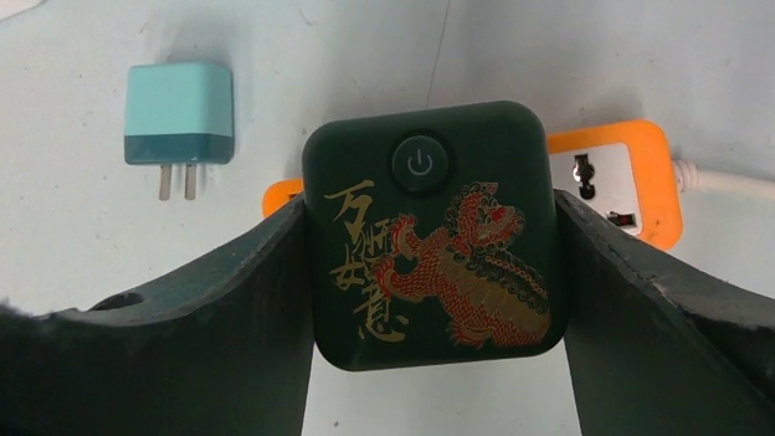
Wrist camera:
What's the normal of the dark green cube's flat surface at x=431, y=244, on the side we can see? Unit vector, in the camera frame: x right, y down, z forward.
x=-0.15, y=-0.07, z=-0.99
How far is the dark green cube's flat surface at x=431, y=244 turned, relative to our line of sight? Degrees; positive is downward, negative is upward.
-1
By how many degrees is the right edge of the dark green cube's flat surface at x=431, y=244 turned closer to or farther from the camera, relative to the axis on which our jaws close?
Closer to the camera by 3°.
